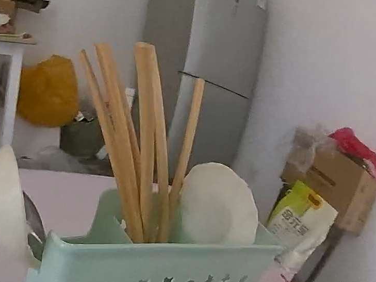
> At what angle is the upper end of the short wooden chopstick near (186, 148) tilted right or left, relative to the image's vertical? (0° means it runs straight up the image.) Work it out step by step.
Ends: upper (200, 78); lower (167, 217)
Result: 14 deg right.
